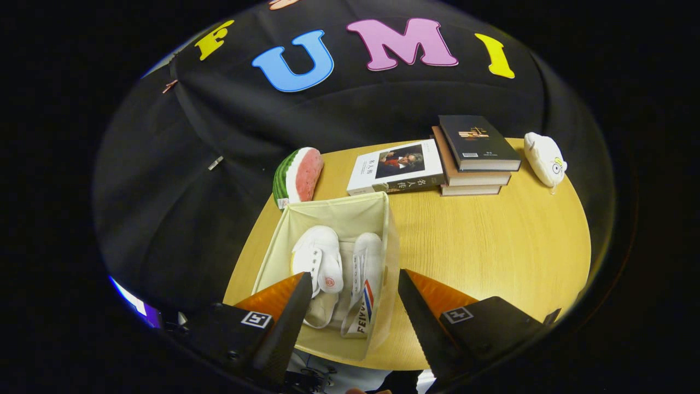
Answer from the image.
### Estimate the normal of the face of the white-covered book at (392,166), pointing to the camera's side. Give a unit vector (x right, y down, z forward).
[-0.47, -0.61, -0.63]

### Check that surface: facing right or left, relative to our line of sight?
left

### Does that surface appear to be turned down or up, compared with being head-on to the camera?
up

